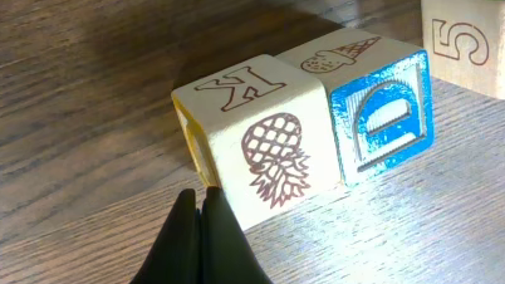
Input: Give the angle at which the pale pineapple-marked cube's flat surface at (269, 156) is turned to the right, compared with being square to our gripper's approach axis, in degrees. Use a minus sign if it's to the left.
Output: 18
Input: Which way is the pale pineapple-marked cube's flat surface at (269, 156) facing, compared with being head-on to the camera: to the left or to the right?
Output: right
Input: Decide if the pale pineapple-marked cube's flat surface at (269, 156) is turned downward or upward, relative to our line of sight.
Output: down
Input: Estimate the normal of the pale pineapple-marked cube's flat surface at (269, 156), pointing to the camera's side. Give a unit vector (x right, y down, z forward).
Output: x=0.41, y=0.41, z=-0.82
